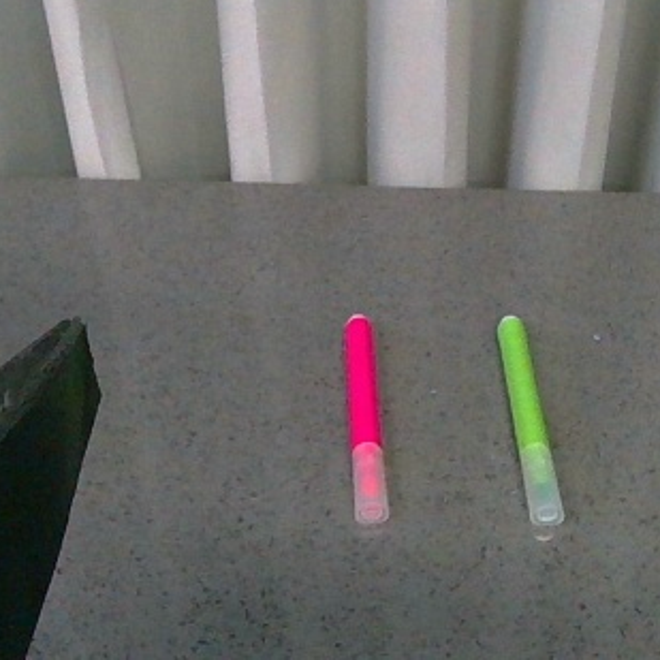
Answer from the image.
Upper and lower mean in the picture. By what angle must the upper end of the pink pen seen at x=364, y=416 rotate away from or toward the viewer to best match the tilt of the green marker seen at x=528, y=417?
0 deg
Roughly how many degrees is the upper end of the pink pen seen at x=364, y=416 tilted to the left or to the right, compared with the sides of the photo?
4 deg left
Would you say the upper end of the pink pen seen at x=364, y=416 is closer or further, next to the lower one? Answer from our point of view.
further
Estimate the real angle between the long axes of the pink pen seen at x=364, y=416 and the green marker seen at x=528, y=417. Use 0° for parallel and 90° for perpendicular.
4 deg
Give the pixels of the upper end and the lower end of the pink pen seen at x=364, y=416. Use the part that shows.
x=357, y=314 and x=372, y=524
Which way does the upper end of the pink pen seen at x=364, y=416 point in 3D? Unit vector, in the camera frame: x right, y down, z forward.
[-0.02, -0.67, 0.74]
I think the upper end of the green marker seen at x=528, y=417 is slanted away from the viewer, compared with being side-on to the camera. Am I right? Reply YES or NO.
YES
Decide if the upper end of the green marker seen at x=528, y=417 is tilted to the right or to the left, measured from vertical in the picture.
left
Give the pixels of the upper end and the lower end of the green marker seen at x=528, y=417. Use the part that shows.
x=508, y=316 and x=549, y=526
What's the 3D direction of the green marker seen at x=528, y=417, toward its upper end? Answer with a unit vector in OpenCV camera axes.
[0.04, -0.67, 0.74]
